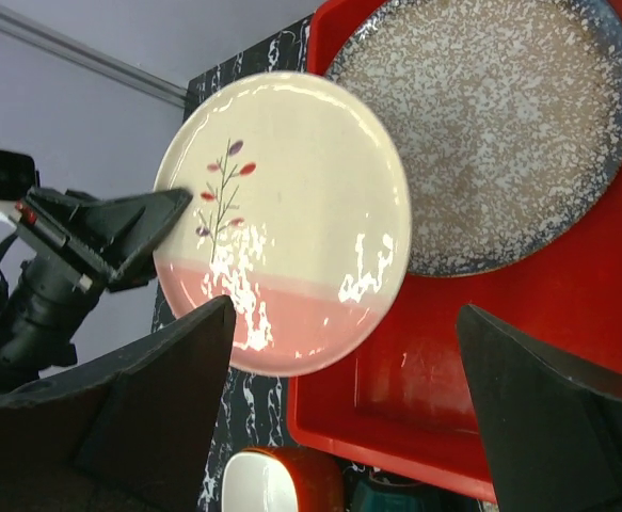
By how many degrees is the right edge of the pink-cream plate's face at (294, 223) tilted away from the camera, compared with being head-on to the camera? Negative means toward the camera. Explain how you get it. Normal (right, down, forward): [-0.46, 0.02, -0.89]
Result: -29
